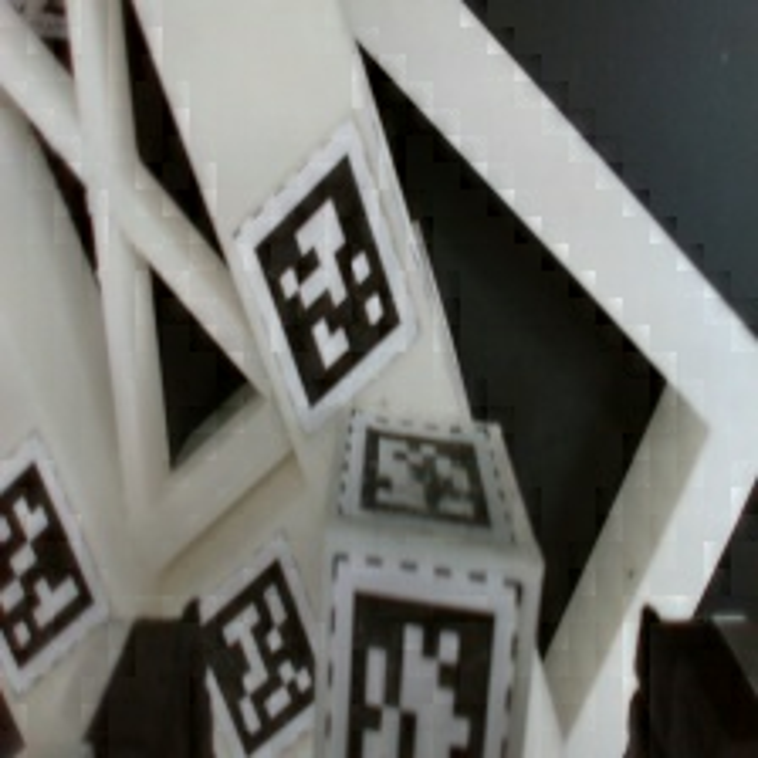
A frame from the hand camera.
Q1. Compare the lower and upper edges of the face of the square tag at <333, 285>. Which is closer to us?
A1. the upper edge

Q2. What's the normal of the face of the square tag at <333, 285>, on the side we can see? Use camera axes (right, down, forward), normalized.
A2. (-0.03, 0.29, -0.96)

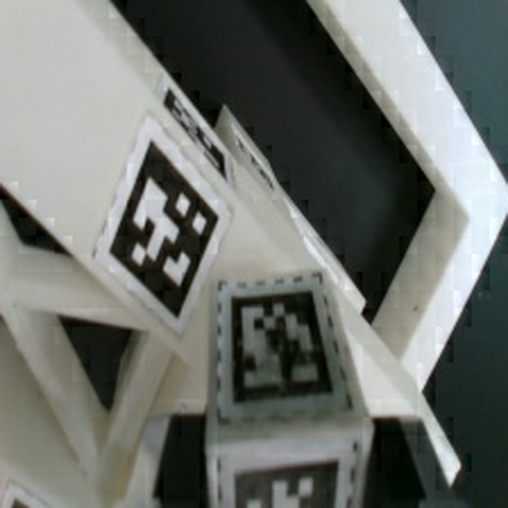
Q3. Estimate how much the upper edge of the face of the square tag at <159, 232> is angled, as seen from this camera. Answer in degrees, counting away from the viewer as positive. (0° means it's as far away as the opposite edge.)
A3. -18

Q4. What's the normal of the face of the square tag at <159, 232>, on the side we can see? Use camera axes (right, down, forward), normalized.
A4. (0.14, 0.34, -0.93)

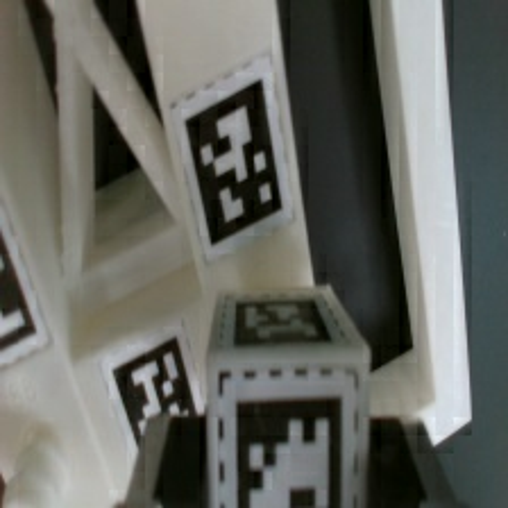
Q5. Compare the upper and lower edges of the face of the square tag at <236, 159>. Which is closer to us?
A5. the upper edge

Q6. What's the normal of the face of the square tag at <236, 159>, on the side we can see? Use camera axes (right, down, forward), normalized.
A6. (0.05, 0.42, -0.90)

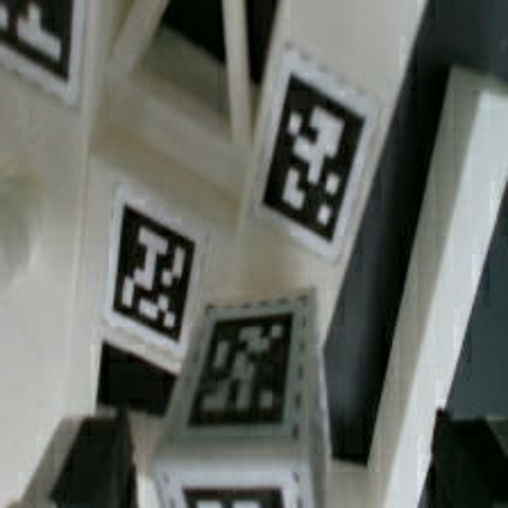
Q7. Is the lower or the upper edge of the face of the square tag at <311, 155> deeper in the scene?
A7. the lower edge

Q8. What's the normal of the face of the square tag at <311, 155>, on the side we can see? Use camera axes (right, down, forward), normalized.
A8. (-0.08, 0.44, -0.89)

